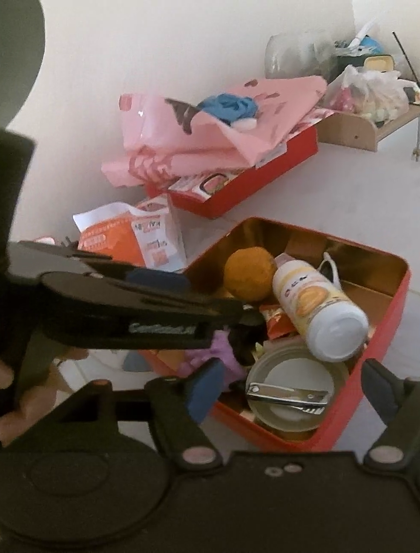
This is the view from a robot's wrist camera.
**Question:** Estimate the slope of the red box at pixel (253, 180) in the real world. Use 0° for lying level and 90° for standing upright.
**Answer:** 2 degrees

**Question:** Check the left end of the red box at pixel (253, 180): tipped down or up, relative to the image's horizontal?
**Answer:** Down

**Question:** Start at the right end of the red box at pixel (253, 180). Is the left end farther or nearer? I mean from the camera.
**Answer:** Nearer

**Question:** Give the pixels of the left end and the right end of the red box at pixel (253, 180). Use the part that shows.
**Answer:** (187, 226) and (321, 139)

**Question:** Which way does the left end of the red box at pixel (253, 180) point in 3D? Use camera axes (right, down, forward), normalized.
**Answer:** x=-0.73, y=0.62, z=-0.30

